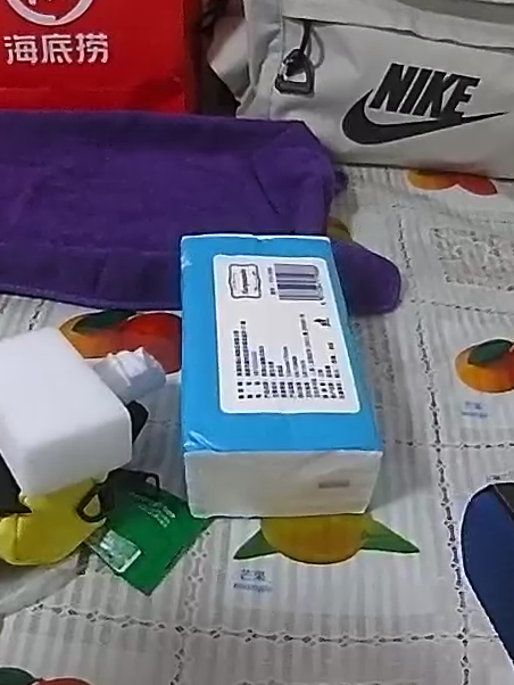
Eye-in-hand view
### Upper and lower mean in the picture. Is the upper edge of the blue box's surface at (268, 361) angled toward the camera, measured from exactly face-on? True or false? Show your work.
Normal (right, down, forward): [0.07, -0.71, -0.70]
Result: false

